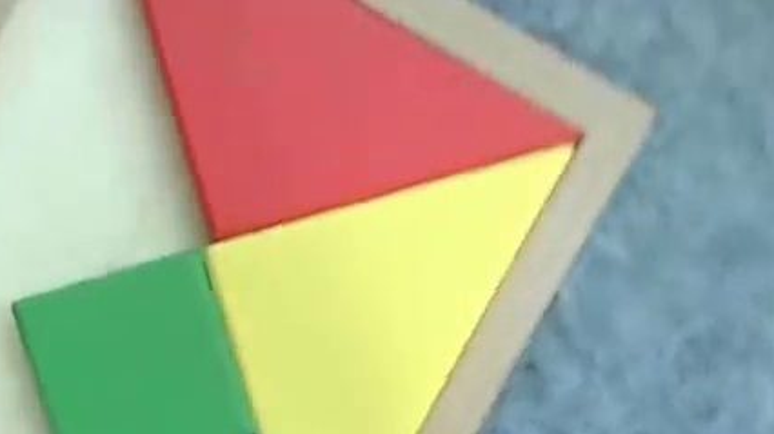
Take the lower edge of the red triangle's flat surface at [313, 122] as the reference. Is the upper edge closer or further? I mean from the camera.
further

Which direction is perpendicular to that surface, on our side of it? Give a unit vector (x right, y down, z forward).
(0.17, -0.22, -0.96)

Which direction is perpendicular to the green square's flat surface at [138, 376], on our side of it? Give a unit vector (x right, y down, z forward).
(0.15, -0.23, -0.96)

